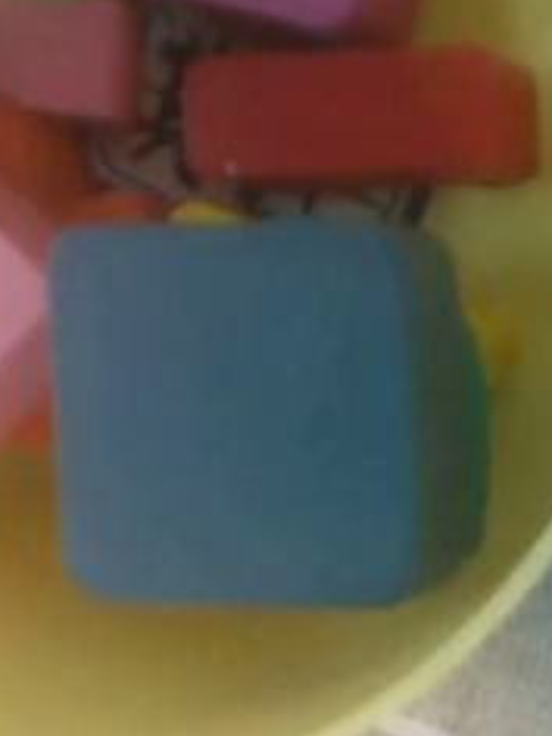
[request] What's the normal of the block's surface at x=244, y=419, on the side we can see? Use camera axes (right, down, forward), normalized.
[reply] (-0.45, -0.02, -0.89)
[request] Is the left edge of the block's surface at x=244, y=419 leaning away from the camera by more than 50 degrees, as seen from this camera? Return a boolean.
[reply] False
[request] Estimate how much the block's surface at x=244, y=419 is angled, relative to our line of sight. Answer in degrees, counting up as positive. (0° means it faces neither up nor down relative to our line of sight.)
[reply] 0
